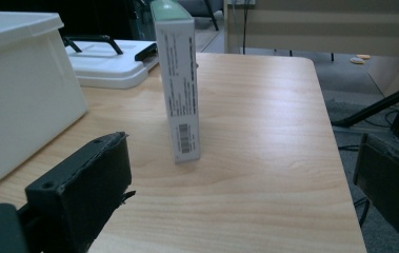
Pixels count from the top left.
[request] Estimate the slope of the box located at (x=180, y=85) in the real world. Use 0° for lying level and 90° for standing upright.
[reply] 88 degrees
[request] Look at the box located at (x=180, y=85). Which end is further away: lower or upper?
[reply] lower
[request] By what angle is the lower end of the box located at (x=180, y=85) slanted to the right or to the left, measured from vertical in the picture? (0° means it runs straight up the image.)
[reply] right by 6 degrees
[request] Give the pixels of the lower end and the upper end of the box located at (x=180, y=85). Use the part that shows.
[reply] (x=188, y=161) and (x=170, y=0)
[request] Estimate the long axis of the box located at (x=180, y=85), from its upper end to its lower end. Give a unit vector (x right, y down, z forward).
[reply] [0.06, 0.82, 0.56]
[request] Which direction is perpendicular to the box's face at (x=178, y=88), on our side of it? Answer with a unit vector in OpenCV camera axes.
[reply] [0.15, 0.55, -0.82]
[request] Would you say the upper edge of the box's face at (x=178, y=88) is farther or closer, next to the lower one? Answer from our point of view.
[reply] closer
